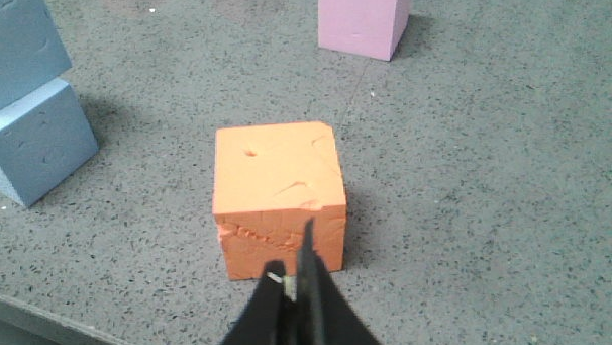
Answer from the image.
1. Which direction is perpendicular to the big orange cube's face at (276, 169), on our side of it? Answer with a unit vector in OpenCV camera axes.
[0.01, -0.68, -0.74]
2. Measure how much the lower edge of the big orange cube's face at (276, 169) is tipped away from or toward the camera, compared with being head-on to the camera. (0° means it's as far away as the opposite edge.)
toward the camera by 43 deg
